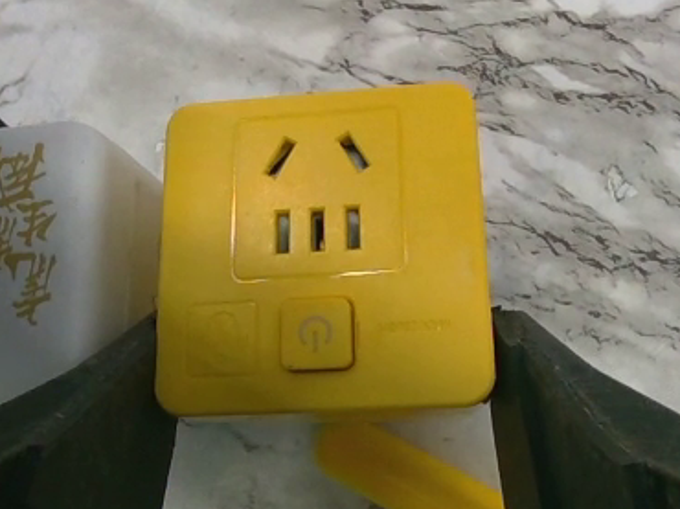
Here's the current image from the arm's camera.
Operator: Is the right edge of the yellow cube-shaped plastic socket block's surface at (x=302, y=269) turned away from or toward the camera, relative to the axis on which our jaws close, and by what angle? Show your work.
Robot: Normal (right, down, forward): x=-0.20, y=-0.25, z=-0.95
Line between the fingertips: x=1.00, y=-0.02, z=-0.06
Result: Toward by 8 degrees.
